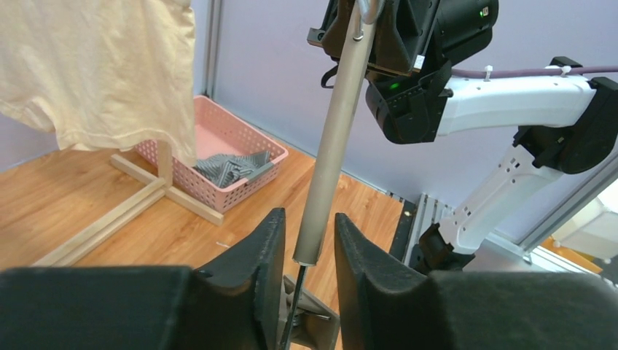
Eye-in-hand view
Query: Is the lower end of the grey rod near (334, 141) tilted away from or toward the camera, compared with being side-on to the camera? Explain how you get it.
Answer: Ends: lower (303, 265); upper (368, 5)
Axis, upper to lower (right, down, forward): [-0.25, 0.97, -0.07]
Result: toward
